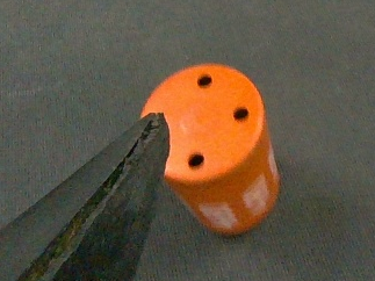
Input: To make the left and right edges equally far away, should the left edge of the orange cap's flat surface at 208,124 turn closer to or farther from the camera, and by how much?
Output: turn it closer to the camera by 11°
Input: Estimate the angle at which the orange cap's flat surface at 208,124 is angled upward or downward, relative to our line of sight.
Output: upward by 25°
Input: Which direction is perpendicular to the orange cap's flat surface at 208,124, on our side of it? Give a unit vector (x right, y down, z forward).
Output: (-0.20, -0.40, -0.90)
